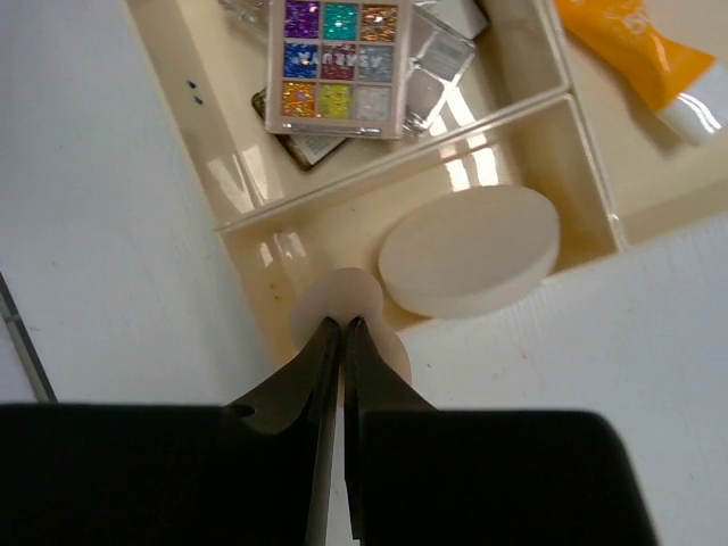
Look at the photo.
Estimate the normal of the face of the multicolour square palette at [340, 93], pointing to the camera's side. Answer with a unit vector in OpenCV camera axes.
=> [-0.05, 0.16, -0.99]
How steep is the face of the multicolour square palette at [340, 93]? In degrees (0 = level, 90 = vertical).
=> 2°.
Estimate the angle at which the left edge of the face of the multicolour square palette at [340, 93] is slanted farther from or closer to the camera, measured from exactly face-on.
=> Farther by 6°.
